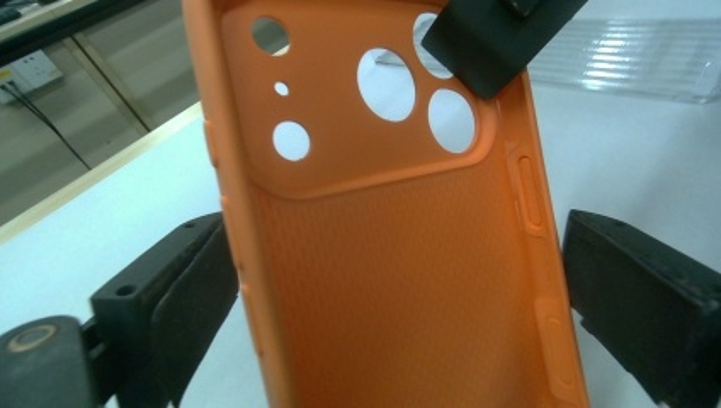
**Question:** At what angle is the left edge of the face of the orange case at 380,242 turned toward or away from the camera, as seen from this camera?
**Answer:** Toward the camera by 26 degrees

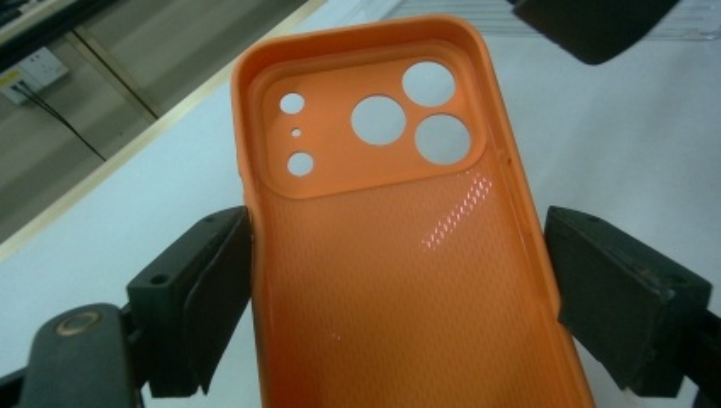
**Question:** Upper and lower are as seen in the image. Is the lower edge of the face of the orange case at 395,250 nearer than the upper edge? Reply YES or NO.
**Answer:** YES

